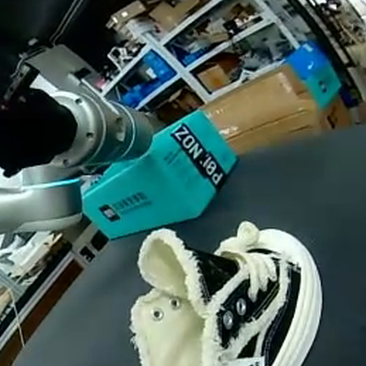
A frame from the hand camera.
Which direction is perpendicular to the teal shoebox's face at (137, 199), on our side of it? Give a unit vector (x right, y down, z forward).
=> x=-0.45, y=0.58, z=-0.68
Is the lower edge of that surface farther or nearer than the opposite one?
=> Farther.
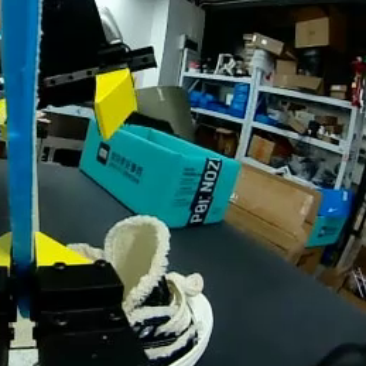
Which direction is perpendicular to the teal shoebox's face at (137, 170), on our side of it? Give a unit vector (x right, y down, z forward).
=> x=-0.65, y=-0.03, z=-0.76
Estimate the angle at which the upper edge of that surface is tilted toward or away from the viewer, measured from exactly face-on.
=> Away by 5 degrees.
